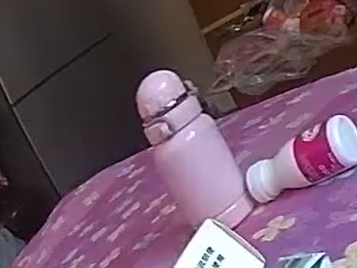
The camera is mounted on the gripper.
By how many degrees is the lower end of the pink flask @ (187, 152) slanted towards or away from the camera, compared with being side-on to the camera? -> away by 6 degrees
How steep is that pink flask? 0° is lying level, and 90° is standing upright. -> 85 degrees
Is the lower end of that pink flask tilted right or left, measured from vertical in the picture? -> right
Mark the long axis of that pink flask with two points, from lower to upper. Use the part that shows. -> (227, 232) and (152, 72)
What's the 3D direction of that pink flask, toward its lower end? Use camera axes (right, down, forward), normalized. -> (0.47, 0.88, 0.07)
